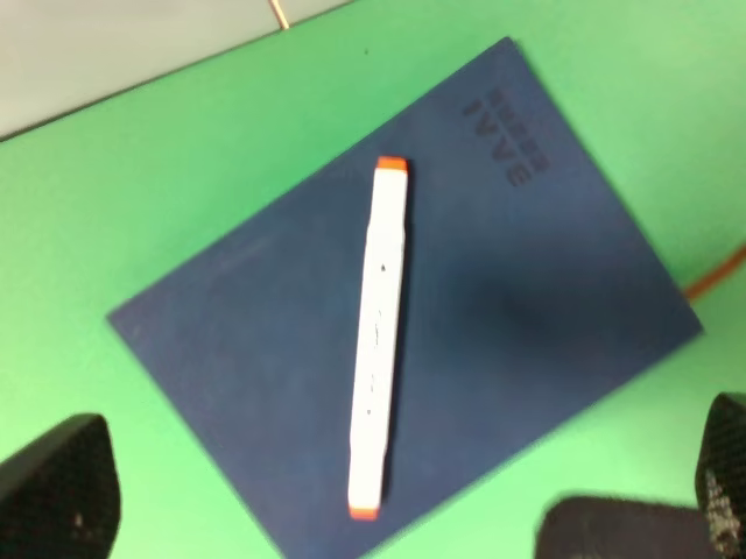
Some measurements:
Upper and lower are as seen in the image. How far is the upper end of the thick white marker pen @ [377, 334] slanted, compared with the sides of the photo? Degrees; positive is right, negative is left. 5
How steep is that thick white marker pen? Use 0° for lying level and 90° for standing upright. 2 degrees.
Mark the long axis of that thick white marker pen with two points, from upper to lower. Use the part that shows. [392, 157] and [361, 520]
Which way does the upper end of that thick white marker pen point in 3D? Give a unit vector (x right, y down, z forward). [0.08, -1.00, -0.01]
